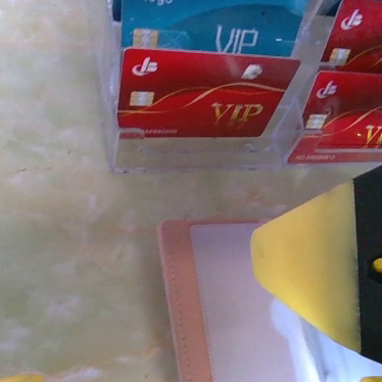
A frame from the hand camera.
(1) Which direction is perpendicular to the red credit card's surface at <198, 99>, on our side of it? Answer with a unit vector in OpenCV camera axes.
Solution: [0.22, 0.81, -0.54]
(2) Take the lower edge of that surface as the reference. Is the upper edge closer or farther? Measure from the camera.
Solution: closer
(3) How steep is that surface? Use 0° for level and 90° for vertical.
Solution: 78 degrees
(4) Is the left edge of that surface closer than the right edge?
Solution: yes
